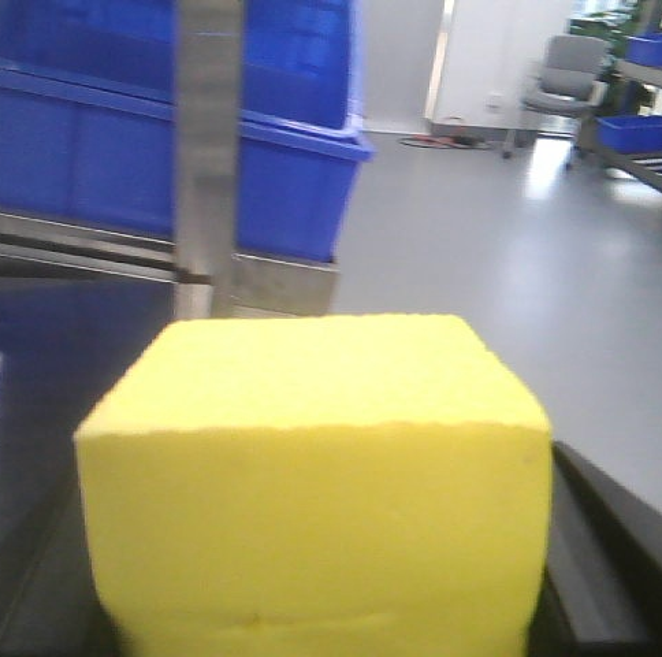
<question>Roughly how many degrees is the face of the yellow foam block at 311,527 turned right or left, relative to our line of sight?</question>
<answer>right by 3°</answer>
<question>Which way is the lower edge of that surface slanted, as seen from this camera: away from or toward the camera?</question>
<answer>away from the camera</answer>
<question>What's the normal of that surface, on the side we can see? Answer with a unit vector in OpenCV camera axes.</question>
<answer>(0.07, 0.33, -0.94)</answer>
